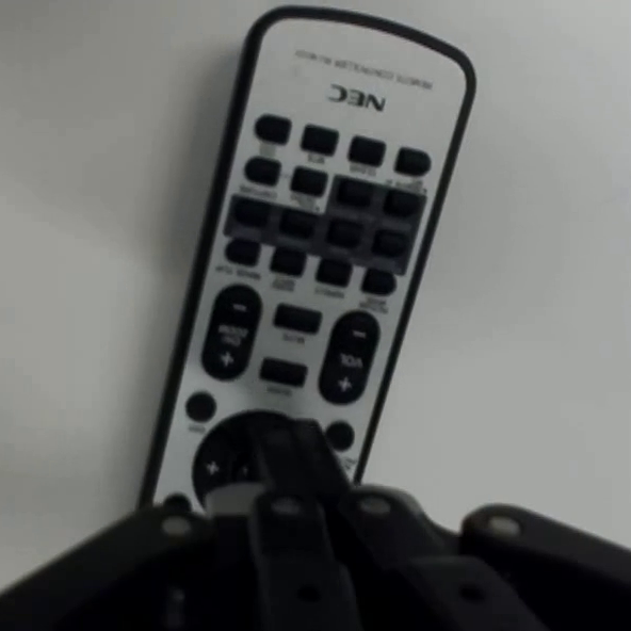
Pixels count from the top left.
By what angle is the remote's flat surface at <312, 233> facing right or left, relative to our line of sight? 11° right.
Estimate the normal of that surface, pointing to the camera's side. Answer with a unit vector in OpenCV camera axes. x=0.20, y=0.17, z=-0.97
